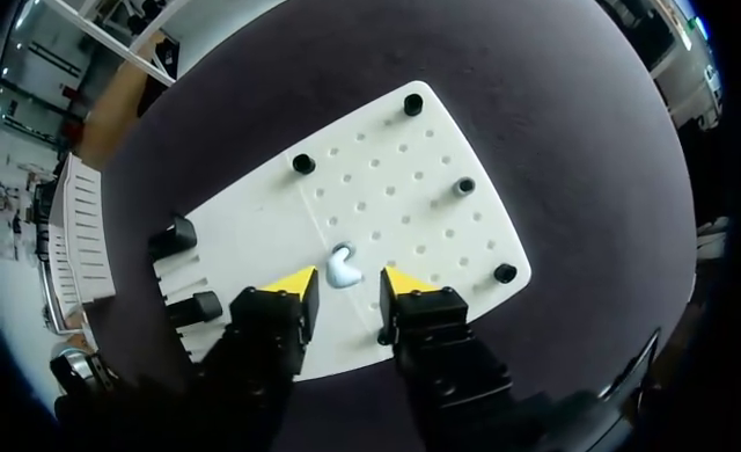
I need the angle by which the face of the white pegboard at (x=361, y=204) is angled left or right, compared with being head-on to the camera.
Left by 9 degrees

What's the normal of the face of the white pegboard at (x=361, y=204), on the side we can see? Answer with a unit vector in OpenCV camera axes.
(-0.12, -0.01, -0.99)

